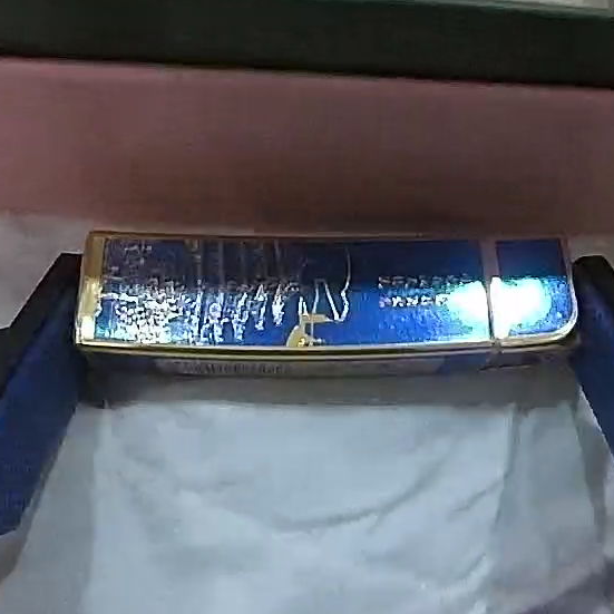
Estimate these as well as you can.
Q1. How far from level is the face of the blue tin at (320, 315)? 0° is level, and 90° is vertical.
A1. 4 deg.

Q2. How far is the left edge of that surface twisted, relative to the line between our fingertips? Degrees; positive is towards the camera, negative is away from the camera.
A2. 2

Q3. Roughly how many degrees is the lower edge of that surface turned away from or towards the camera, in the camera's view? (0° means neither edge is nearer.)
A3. 18 deg towards.

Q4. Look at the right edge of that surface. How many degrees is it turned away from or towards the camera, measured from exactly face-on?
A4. 2 deg away.

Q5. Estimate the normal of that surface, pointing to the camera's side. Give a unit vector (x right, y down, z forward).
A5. x=0.02, y=-0.31, z=-0.95

